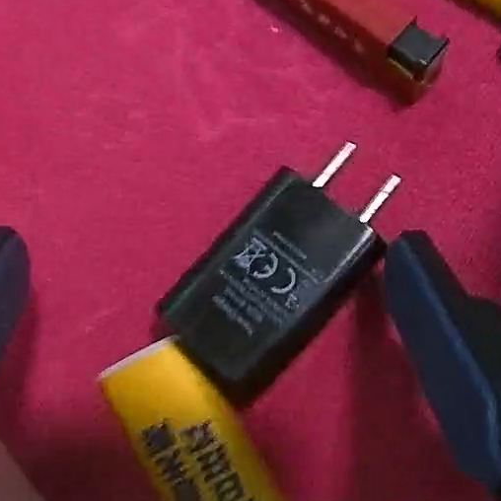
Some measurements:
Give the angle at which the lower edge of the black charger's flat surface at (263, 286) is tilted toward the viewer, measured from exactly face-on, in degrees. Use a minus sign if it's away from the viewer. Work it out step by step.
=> Normal (right, down, forward): x=-0.08, y=-0.17, z=-0.98
Result: 6
